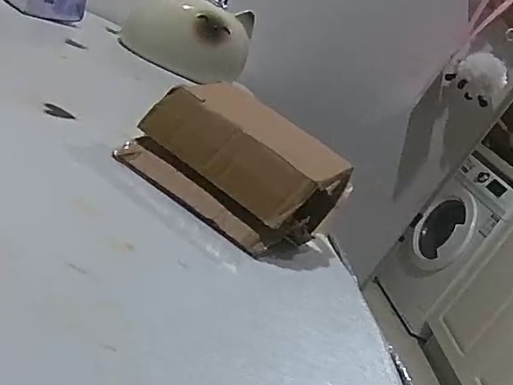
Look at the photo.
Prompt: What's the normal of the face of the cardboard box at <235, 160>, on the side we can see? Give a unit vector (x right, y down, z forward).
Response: [-0.15, -0.35, -0.93]

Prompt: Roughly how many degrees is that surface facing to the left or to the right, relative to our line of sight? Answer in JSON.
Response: {"direction": "left", "degrees": 11}

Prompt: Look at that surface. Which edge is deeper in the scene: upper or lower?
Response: Upper.

